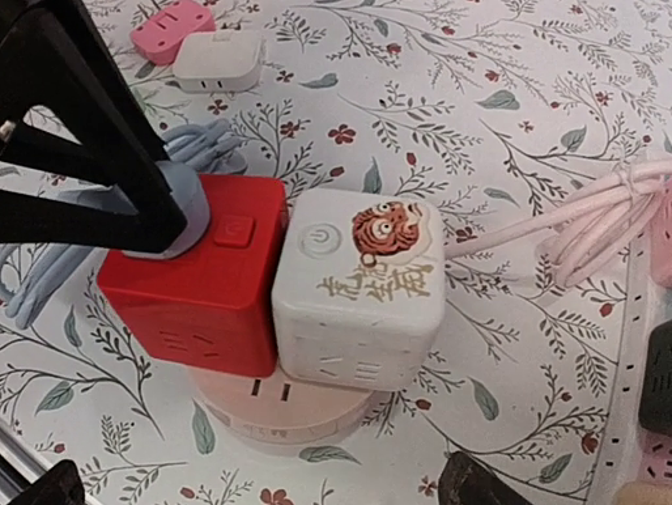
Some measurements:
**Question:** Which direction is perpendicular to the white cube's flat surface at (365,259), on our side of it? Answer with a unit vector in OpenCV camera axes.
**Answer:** [0.01, -0.50, -0.87]

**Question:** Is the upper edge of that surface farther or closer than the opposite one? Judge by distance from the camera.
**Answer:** Farther.

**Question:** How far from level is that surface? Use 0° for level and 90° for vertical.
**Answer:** 9°.

